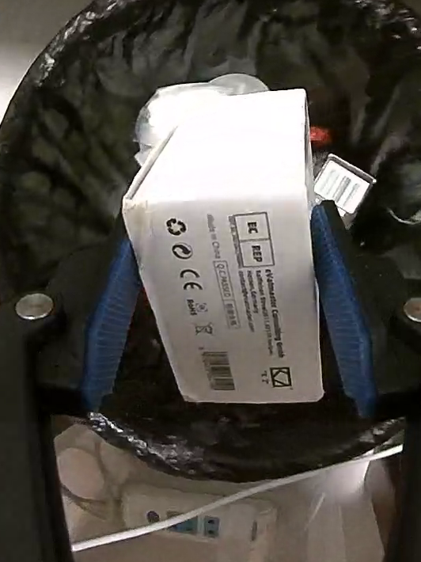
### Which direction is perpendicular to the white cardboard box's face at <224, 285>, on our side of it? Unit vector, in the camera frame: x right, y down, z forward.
(-0.14, 0.52, -0.84)

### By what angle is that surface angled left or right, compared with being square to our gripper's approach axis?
6° left.

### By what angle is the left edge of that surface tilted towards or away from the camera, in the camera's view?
8° away from the camera.

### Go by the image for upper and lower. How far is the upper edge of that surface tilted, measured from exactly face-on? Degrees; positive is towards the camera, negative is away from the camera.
32

